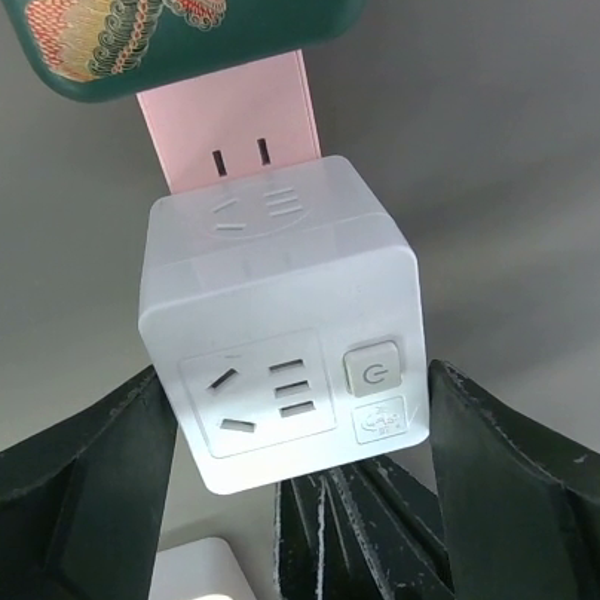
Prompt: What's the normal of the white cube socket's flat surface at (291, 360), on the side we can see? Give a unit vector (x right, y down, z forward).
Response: [0.13, 0.51, -0.85]

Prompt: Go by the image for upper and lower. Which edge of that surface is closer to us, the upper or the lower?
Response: the upper edge

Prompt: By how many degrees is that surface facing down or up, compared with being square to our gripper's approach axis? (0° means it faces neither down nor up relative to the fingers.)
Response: 19 deg up

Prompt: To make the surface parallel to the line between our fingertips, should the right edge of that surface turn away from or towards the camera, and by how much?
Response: turn it 8 deg towards the camera

